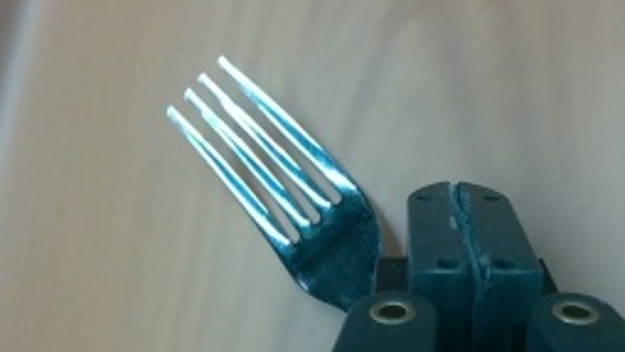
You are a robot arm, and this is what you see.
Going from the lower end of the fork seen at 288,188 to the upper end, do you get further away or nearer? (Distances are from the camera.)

Further away.

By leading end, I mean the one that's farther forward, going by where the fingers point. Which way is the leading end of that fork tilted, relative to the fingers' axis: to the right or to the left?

Left.

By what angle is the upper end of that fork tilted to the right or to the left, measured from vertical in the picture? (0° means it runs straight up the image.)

Left by 38 degrees.

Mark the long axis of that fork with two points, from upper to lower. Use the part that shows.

198,71 and 369,293

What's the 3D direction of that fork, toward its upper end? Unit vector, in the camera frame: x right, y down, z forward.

x=-0.52, y=-0.66, z=0.54

